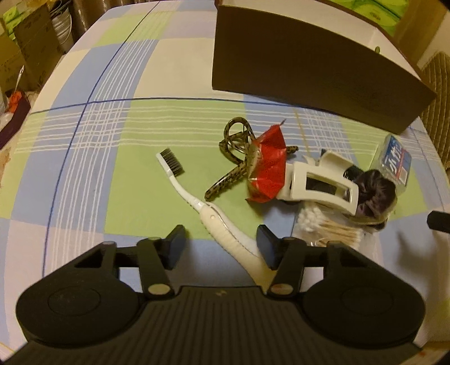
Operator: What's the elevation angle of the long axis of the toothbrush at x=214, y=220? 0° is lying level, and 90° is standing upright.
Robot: 6 deg
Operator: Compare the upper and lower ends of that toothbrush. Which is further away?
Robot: the upper end
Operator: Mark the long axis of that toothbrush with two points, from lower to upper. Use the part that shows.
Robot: x=274, y=283 and x=155, y=154
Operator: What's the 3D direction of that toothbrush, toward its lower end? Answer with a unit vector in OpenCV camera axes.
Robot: [0.67, 0.66, -0.34]
